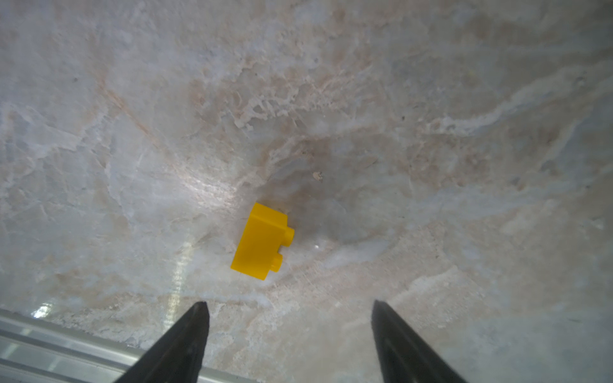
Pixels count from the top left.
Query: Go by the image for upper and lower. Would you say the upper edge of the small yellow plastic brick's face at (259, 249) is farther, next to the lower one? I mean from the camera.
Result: no
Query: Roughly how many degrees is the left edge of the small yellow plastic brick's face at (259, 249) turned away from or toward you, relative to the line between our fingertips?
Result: 1 degree away from me
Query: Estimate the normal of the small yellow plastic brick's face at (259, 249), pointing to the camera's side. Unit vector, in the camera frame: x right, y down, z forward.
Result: (0.05, 0.31, -0.95)
